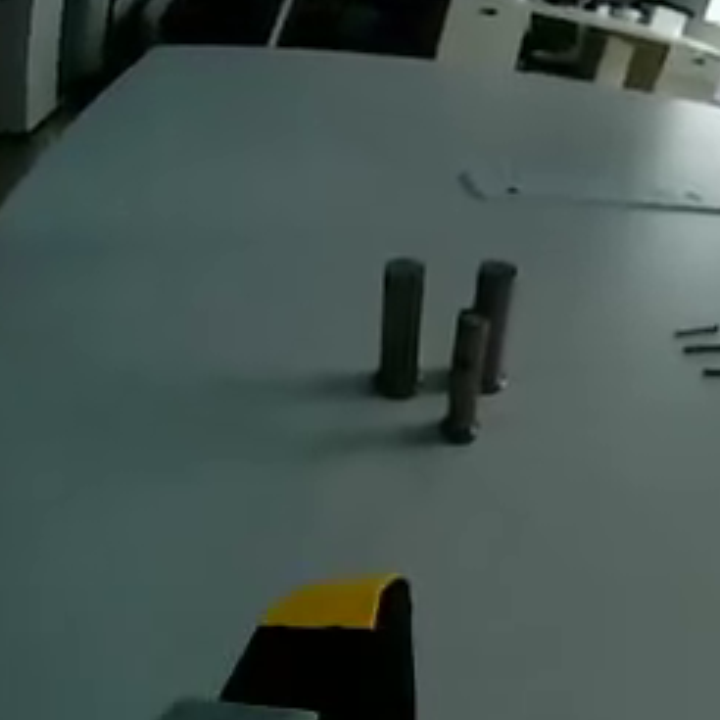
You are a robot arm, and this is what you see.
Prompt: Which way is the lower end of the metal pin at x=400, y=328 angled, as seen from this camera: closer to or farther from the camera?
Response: Farther

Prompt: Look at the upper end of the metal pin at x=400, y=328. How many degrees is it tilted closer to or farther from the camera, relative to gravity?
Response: Farther by 2 degrees

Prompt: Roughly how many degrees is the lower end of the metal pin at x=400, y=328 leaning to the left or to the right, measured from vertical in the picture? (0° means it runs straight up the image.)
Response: Left by 4 degrees

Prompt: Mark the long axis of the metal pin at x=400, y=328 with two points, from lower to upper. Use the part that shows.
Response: x=397, y=398 and x=406, y=258

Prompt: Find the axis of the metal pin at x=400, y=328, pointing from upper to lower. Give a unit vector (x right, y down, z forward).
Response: (-0.01, 0.82, 0.58)

